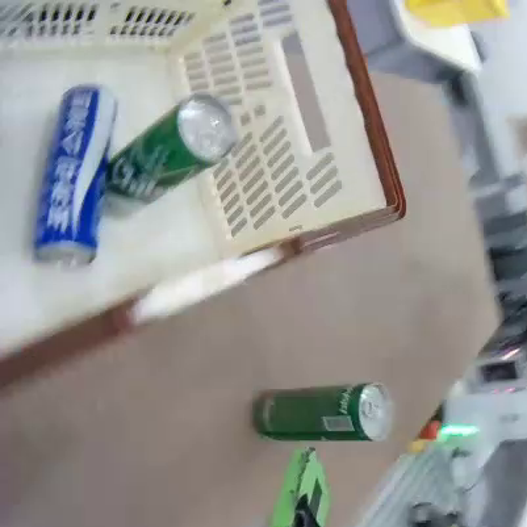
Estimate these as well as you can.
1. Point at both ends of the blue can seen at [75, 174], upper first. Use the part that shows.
[91, 85] and [67, 264]
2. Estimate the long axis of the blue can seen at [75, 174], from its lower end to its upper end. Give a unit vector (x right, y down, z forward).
[-0.05, -0.97, 0.26]
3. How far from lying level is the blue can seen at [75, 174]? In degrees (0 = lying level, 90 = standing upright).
1°.
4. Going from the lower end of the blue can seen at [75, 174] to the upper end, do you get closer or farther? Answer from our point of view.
Farther.
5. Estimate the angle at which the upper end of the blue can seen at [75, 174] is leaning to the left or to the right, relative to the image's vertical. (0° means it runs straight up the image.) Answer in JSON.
{"direction": "right", "degrees": 8}
